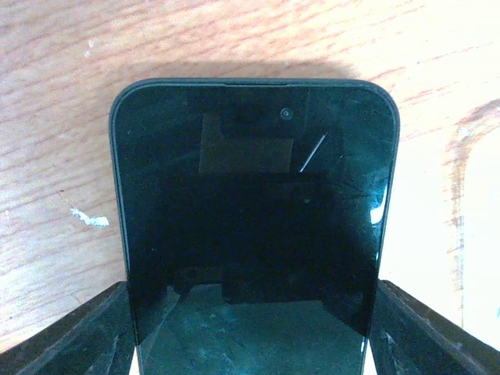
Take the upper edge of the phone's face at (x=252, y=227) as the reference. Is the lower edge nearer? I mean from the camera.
No.
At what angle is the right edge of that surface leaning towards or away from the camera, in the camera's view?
3° away from the camera.
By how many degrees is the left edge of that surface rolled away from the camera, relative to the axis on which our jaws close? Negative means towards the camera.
-3
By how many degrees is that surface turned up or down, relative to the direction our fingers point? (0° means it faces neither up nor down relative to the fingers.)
11° up.
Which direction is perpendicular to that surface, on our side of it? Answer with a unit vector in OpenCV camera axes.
(0.04, 0.23, -0.97)
